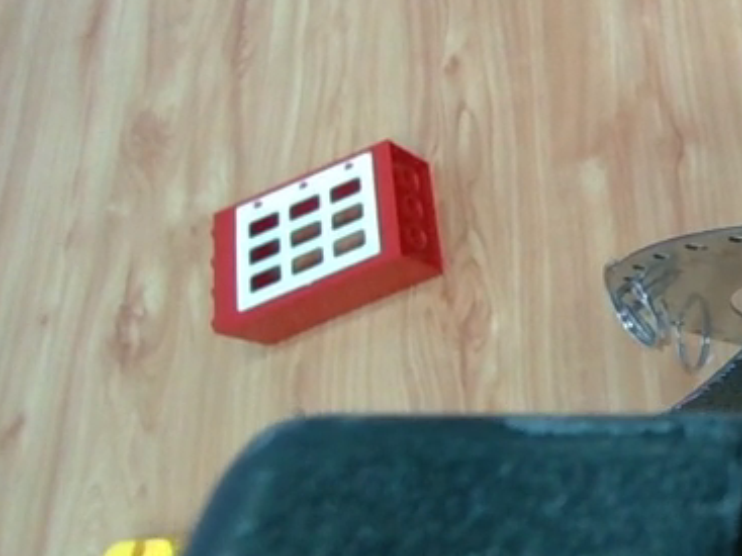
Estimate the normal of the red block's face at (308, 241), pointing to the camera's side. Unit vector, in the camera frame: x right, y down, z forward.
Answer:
(-0.63, -0.26, -0.73)
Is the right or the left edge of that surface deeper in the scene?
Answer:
the left edge
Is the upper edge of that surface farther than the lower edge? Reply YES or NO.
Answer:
YES
